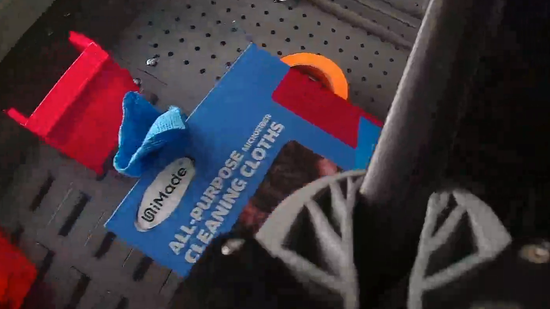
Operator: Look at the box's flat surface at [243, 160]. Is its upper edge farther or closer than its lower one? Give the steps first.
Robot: Normal (right, down, forward): (0.12, -0.29, -0.95)
Result: Farther
